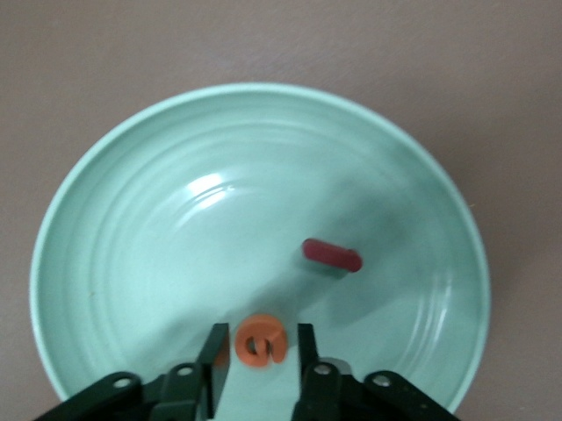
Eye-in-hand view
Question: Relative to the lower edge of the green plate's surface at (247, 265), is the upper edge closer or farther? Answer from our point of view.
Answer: closer

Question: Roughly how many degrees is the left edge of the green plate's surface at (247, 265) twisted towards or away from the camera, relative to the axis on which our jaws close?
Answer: 0 degrees

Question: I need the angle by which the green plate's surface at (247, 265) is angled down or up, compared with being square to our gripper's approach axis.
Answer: 6 degrees down

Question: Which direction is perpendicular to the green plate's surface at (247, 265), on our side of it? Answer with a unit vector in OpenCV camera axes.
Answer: (0.00, 0.17, -0.98)

